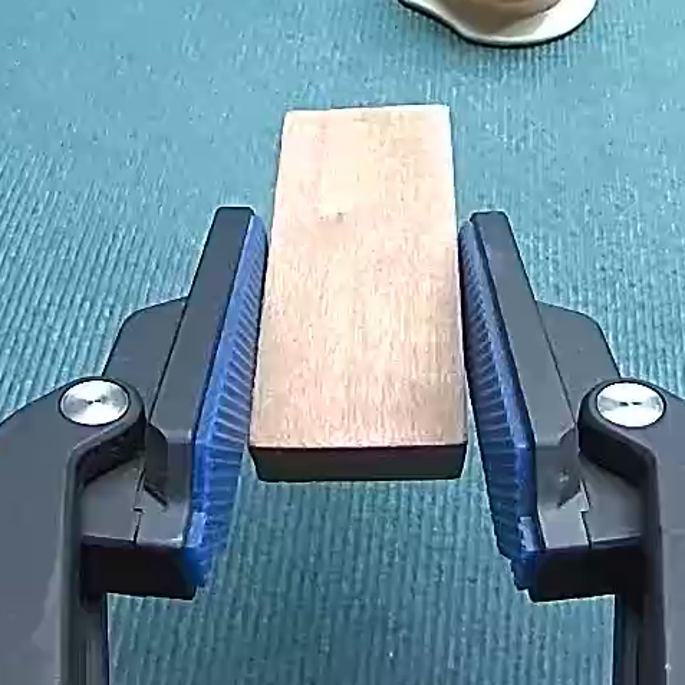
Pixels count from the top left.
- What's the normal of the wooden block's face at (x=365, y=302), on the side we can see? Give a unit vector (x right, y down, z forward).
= x=-0.02, y=-0.49, z=-0.87
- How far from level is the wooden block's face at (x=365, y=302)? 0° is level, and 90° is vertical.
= 7°
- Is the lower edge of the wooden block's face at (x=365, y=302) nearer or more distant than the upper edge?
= nearer
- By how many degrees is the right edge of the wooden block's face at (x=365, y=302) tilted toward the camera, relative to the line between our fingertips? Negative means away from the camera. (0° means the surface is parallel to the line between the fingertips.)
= 1
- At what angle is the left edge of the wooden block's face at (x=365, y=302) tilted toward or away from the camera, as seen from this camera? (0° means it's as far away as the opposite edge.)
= 0°
